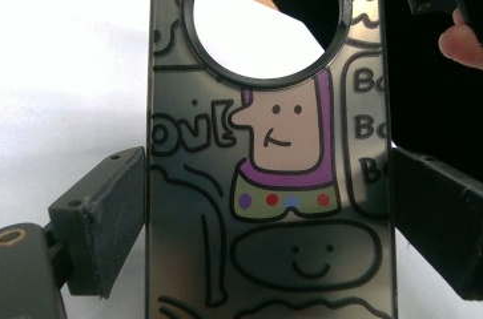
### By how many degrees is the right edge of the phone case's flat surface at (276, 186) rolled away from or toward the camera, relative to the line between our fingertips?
2° toward the camera

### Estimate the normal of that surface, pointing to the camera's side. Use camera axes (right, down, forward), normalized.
[-0.01, -0.04, -1.00]

